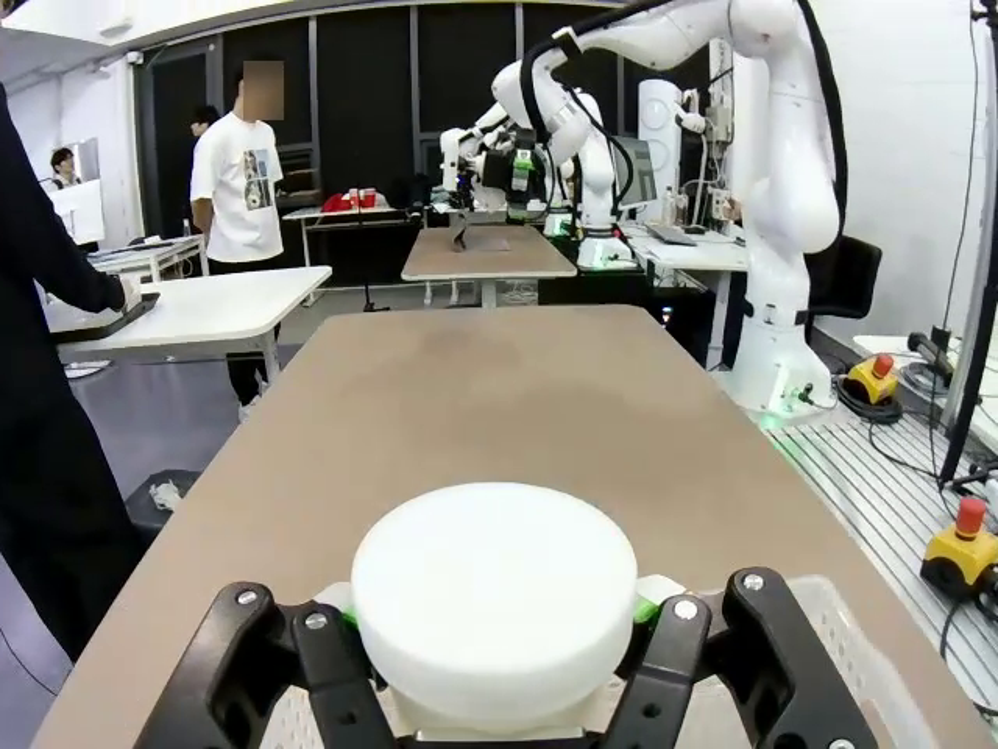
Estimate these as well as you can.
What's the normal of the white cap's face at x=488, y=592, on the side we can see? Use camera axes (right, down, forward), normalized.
(-0.05, -0.89, -0.45)

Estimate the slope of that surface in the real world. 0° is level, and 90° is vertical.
6 deg

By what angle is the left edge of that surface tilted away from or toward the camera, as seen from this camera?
Away by 5 deg

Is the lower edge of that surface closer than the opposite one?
Yes

